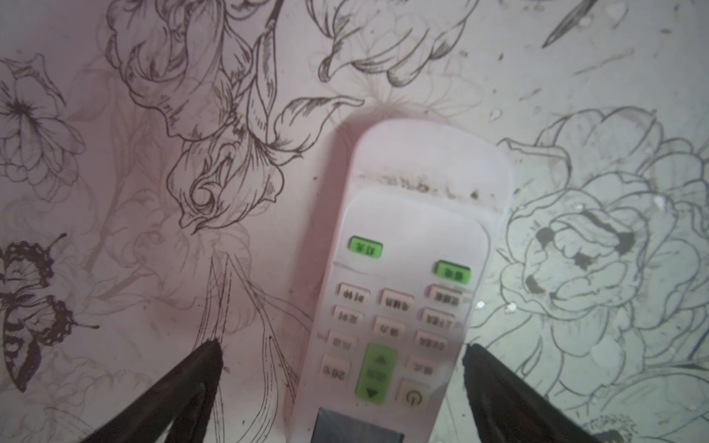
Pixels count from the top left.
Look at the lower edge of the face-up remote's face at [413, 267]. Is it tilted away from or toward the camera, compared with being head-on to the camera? away
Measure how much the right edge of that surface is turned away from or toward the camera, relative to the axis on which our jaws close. 6 degrees toward
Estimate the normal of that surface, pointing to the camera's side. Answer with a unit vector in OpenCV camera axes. x=-0.04, y=0.16, z=-0.99
